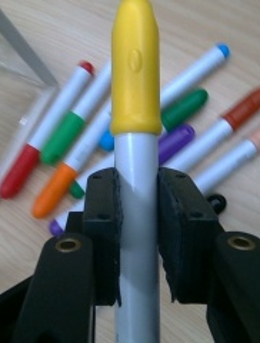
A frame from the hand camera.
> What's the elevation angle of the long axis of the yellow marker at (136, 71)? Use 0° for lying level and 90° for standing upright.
13°
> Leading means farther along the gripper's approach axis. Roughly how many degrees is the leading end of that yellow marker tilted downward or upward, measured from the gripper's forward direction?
69° up
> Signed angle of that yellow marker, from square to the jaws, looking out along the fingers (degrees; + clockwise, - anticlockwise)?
-2
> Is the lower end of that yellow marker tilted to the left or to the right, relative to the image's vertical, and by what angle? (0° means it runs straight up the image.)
2° right
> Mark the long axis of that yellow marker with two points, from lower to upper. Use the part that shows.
(138, 134) and (133, 0)
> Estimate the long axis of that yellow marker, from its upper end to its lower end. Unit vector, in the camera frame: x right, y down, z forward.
x=0.03, y=1.00, z=-0.05
